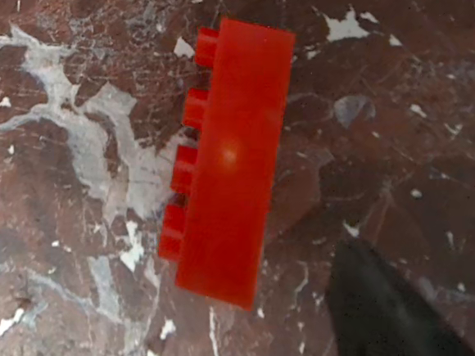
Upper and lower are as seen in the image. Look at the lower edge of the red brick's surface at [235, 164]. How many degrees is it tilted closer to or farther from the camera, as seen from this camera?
Farther from the camera by 9°.
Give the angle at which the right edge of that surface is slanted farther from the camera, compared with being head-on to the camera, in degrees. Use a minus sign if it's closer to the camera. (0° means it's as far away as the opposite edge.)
4
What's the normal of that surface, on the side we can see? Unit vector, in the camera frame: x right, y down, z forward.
[0.08, 0.17, -0.98]
